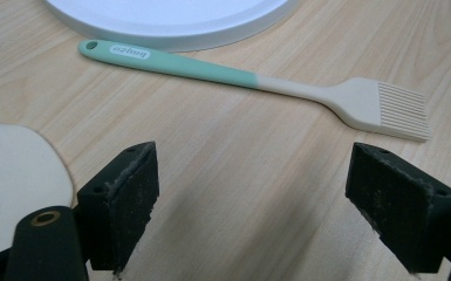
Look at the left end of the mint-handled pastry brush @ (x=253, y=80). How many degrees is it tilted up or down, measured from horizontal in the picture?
12 deg up
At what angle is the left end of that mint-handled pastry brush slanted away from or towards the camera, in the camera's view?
2 deg away
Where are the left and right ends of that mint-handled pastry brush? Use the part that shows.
(x=79, y=45) and (x=437, y=119)
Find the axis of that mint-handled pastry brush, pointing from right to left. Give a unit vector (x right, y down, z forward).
[-0.97, -0.22, 0.09]
